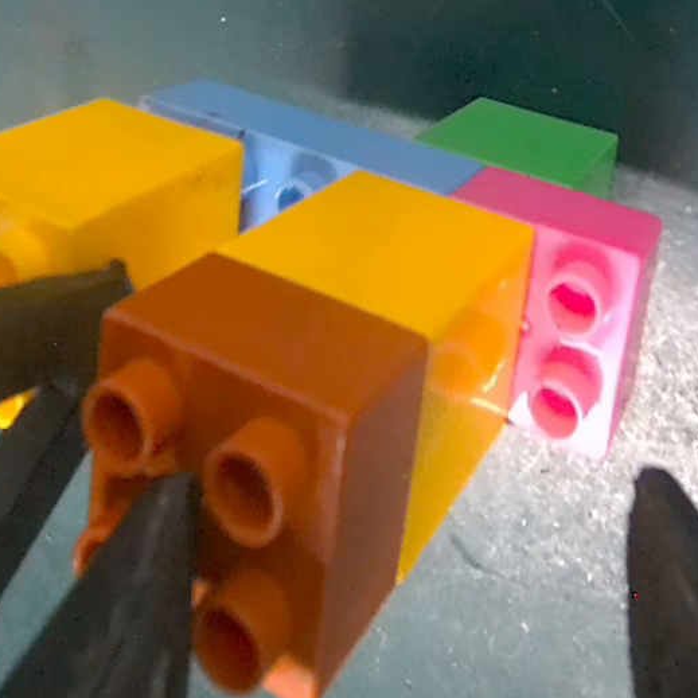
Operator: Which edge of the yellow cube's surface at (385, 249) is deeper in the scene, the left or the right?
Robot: Right
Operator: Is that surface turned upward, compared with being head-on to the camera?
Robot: Yes
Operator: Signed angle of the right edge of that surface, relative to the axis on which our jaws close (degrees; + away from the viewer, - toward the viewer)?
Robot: 7
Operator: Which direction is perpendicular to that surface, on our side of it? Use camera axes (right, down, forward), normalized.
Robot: [0.12, -0.82, -0.56]
